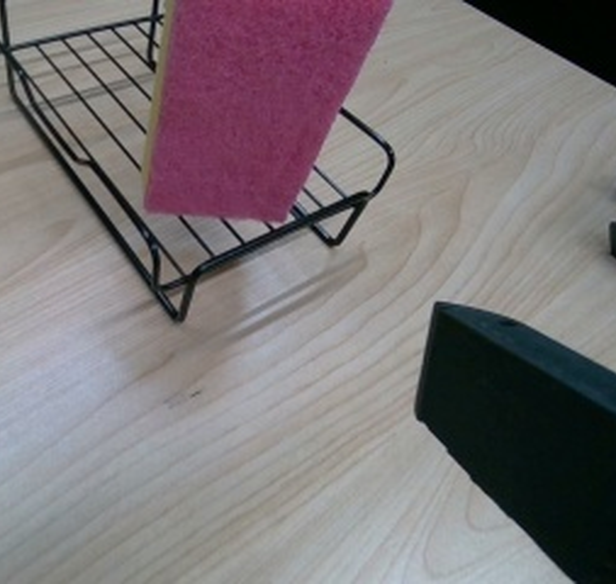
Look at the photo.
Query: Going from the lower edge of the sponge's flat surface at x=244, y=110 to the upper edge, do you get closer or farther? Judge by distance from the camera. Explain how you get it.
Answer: Normal (right, down, forward): x=0.18, y=0.83, z=-0.53
Result: closer
